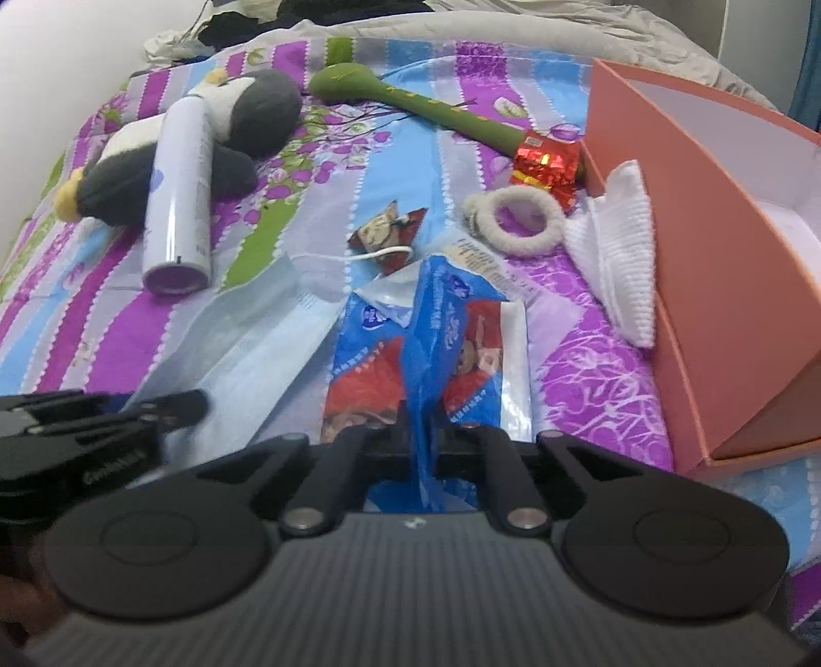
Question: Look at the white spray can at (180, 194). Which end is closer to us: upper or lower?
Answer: lower

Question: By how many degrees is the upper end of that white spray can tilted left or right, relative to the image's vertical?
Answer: right by 3°

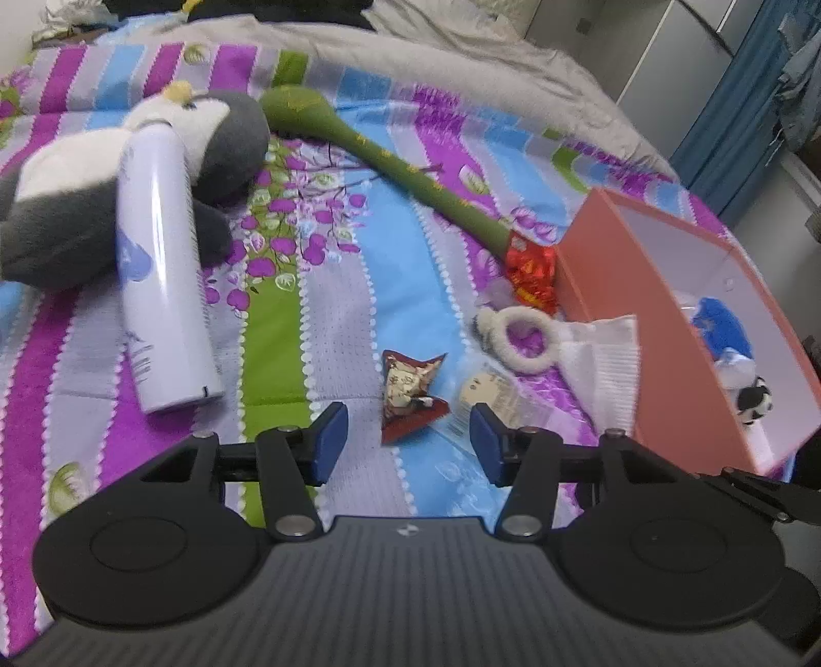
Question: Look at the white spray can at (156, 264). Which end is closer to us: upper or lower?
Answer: lower

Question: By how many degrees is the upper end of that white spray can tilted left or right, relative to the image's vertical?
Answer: left by 5°

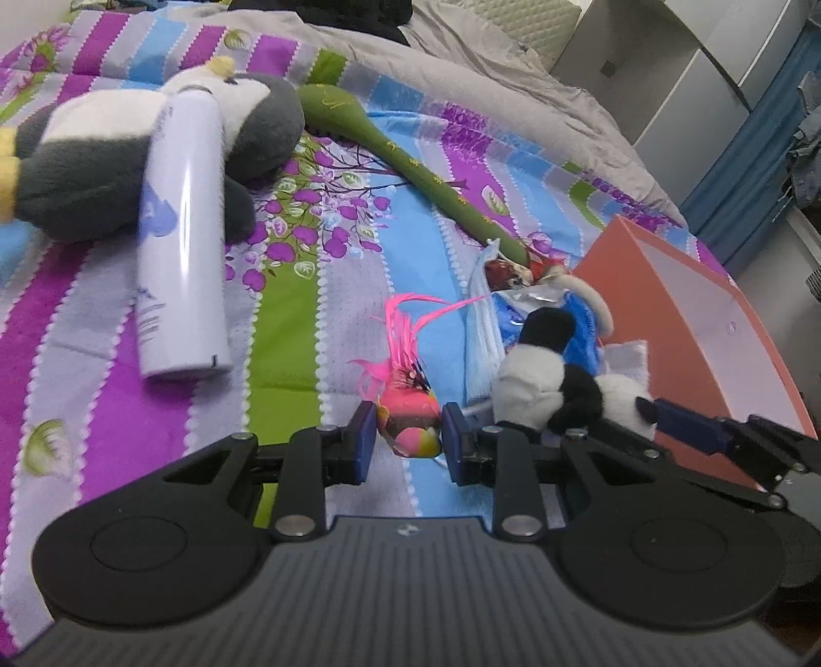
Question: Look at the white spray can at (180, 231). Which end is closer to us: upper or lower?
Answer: lower

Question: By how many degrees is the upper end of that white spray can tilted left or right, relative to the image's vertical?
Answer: right by 3°

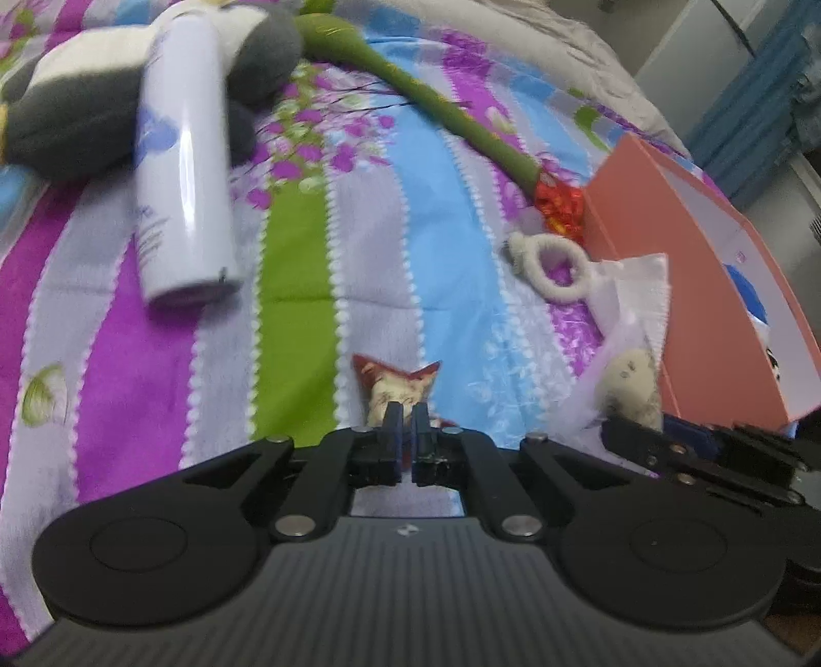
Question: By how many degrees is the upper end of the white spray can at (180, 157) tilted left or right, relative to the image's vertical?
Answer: left by 1°

